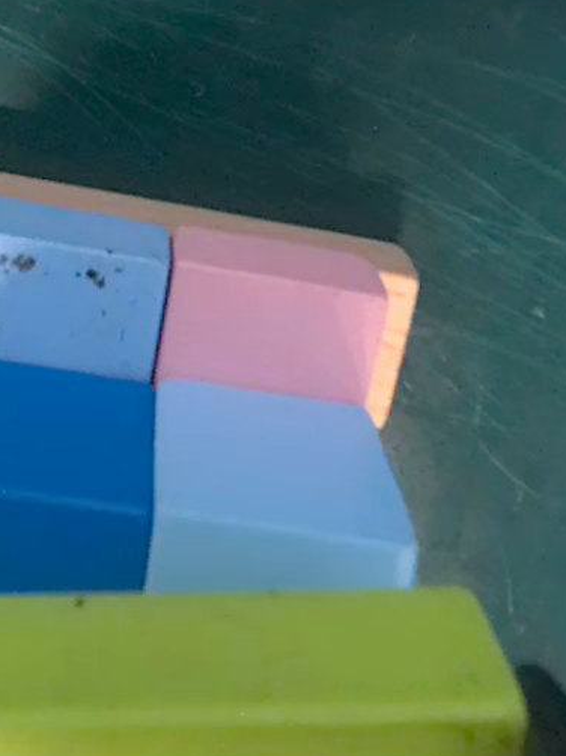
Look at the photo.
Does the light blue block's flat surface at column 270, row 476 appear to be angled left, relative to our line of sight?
no
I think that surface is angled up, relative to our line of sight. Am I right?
yes
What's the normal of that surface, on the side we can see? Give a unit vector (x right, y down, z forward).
[0.19, -0.85, -0.49]
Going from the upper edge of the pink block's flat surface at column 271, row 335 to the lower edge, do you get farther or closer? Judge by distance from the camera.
farther
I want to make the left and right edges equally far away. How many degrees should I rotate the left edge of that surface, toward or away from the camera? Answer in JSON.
{"turn": "away", "degrees": 5}
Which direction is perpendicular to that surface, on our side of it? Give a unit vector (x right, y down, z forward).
[0.10, 0.36, -0.93]
